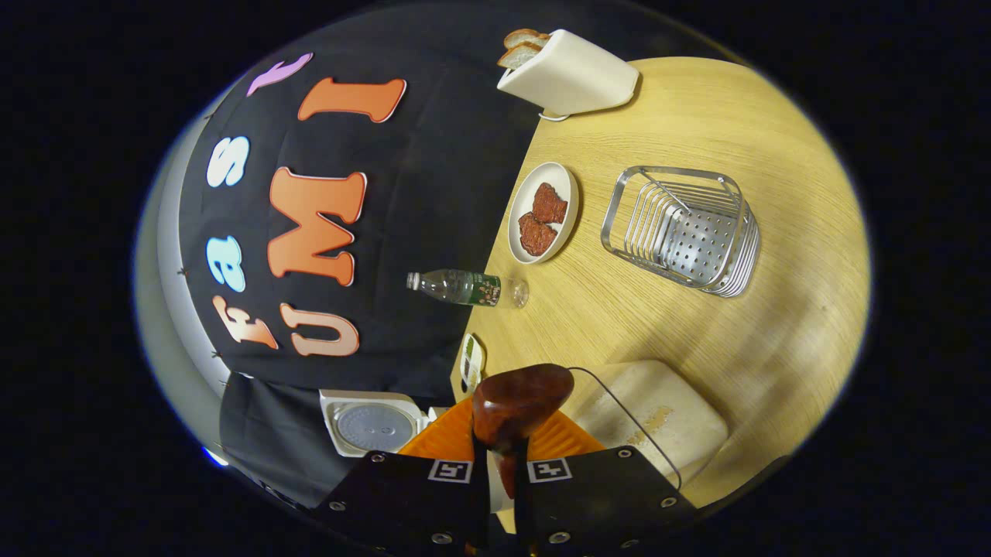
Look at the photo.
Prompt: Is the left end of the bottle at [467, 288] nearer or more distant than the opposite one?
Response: nearer

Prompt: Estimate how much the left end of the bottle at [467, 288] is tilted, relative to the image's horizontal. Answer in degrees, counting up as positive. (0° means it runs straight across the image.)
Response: 8

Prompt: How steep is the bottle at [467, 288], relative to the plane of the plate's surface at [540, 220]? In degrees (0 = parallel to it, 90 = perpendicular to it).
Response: 81°

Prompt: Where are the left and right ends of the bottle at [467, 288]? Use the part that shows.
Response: [406, 279] and [528, 297]

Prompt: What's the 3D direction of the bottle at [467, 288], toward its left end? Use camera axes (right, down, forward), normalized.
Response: x=-0.95, y=-0.17, z=-0.26

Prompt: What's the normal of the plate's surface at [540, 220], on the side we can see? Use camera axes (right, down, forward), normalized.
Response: x=-0.90, y=-0.14, z=-0.41

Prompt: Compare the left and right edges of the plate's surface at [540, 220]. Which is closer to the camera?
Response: right

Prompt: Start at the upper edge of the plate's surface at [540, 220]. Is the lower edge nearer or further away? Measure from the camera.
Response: nearer

